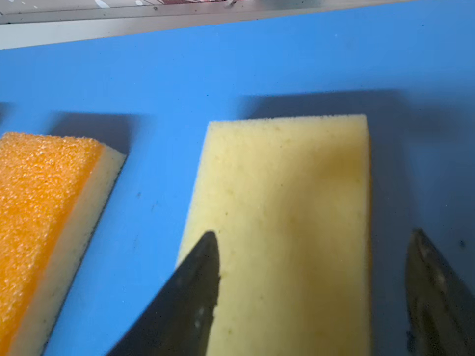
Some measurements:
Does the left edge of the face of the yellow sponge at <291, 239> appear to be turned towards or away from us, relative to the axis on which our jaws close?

away

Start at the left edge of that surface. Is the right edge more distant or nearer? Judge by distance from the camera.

nearer

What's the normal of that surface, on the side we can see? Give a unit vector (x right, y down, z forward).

[-0.42, -0.27, -0.87]

